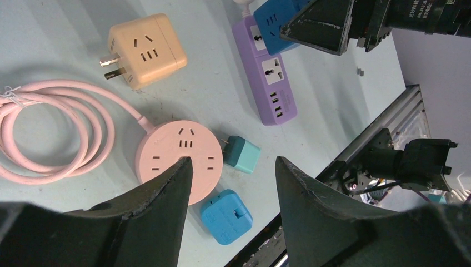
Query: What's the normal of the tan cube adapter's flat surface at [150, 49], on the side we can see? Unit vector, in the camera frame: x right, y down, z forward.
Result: x=0.50, y=0.00, z=-0.86
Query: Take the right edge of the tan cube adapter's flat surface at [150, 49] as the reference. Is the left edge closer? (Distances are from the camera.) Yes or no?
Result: yes
